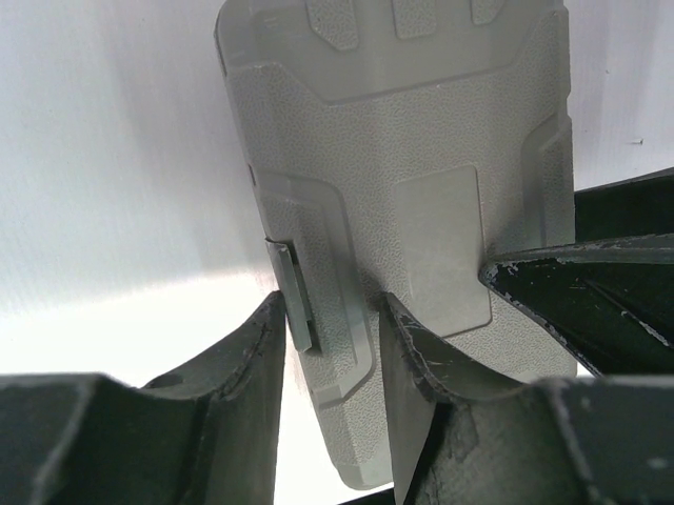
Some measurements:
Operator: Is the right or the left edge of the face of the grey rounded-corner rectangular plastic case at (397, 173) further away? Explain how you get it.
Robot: Normal (right, down, forward): x=0.22, y=0.26, z=-0.94
Result: the right edge
